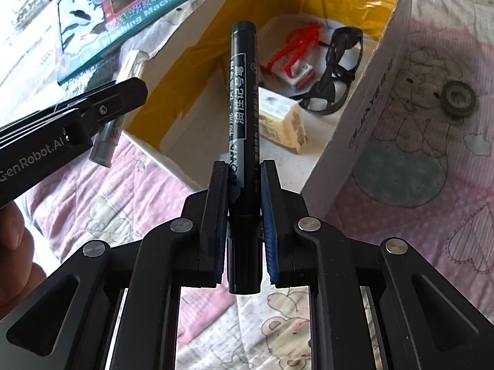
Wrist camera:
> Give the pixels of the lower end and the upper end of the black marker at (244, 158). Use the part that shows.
(244, 294) and (244, 20)
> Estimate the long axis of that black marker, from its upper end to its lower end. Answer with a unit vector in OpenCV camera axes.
x=0.00, y=0.98, z=-0.19
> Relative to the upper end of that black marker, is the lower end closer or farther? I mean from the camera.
Closer
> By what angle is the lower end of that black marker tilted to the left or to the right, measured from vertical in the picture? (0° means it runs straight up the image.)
0°
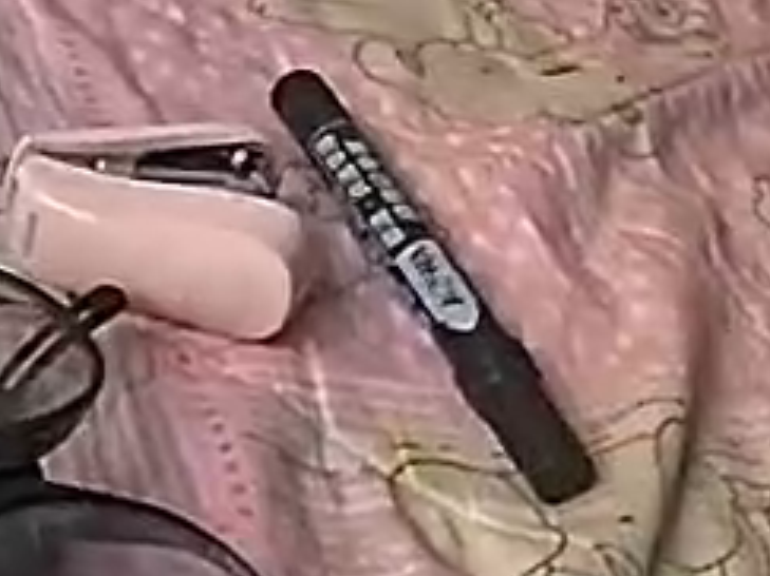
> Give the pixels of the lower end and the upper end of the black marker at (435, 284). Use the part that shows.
(581, 499) and (282, 74)
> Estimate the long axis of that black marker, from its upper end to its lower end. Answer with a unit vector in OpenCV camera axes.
x=0.42, y=0.63, z=-0.66
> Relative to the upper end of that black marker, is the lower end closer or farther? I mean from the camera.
Closer
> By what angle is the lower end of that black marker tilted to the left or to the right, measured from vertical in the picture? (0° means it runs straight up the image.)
To the right by 35°
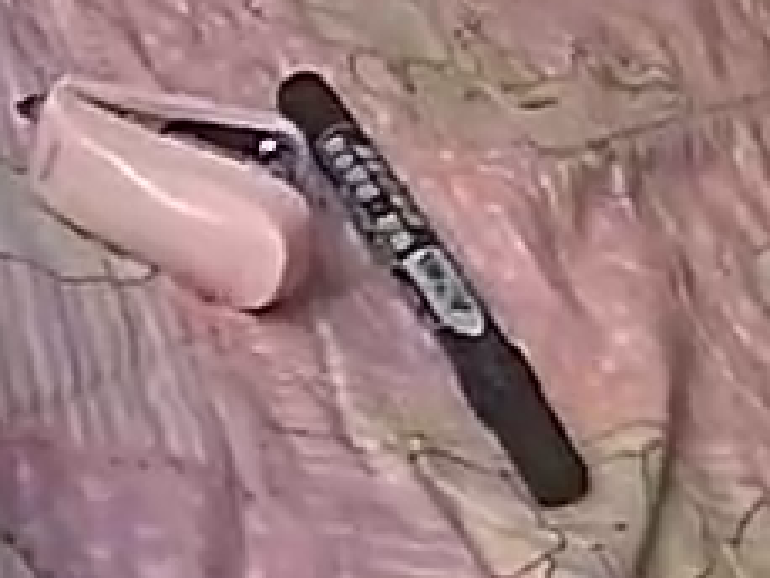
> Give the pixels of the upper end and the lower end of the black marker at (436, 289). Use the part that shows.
(282, 79) and (579, 506)
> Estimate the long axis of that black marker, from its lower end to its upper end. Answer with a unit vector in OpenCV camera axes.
x=-0.43, y=-0.63, z=0.64
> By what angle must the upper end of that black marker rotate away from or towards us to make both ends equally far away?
Turn it towards us by 40°
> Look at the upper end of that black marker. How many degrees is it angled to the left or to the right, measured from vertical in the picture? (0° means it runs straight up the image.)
To the left by 35°
